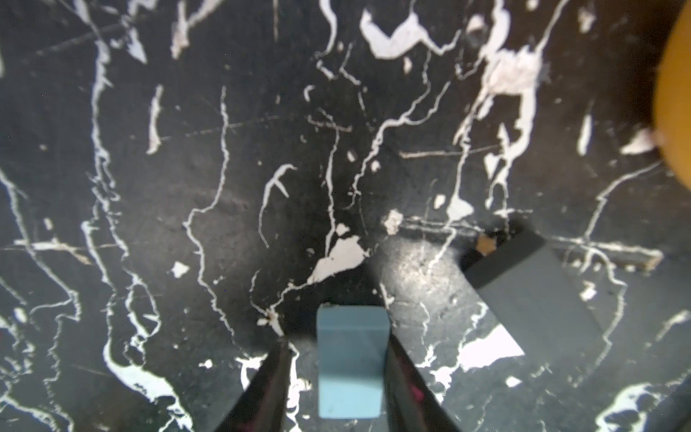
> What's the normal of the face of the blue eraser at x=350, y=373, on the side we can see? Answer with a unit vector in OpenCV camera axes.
x=0.02, y=0.33, z=-0.94
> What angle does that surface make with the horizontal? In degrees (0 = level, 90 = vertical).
3°.
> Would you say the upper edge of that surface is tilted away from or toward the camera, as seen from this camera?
Toward.
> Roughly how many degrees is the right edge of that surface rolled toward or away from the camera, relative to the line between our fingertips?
0°.
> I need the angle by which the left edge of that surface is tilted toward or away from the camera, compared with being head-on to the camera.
3° toward.
